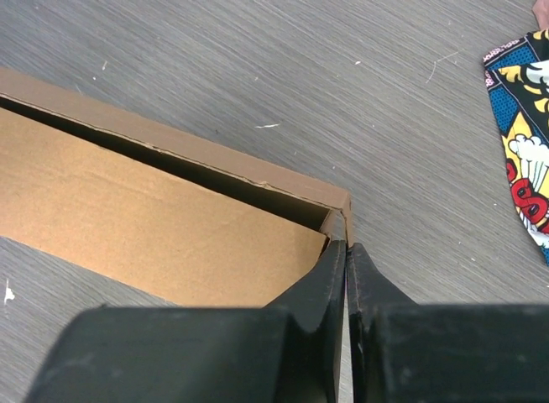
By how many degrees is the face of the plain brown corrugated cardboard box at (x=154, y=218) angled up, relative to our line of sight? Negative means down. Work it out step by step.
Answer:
Normal (right, down, forward): (-0.16, -0.09, -0.98)
Result: 3
